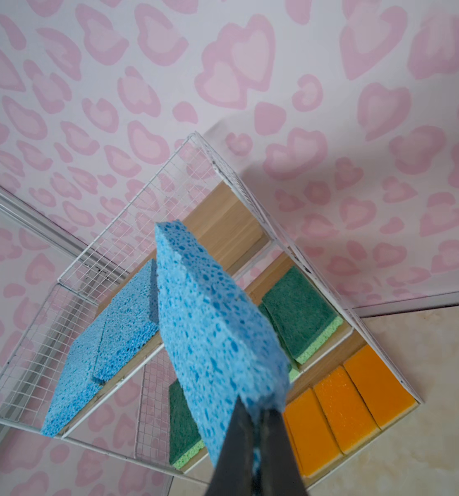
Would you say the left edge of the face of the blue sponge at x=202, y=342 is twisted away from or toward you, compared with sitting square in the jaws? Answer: Away from me
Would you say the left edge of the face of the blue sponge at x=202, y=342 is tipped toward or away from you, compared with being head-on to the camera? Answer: Away from me
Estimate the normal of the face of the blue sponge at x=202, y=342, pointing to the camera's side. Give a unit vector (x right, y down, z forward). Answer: (-0.85, 0.05, -0.52)
